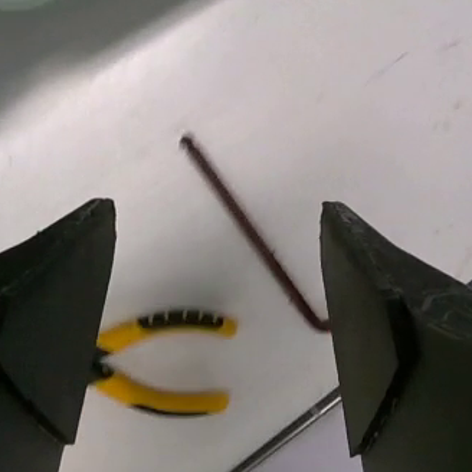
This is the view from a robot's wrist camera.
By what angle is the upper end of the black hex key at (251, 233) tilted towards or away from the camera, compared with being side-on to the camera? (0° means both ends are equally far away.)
16 deg towards
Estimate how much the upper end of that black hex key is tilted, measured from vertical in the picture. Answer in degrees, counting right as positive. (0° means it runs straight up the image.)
-35
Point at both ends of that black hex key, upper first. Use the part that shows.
(183, 136) and (323, 335)
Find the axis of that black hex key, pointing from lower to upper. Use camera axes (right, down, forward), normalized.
x=-0.56, y=-0.79, z=-0.26
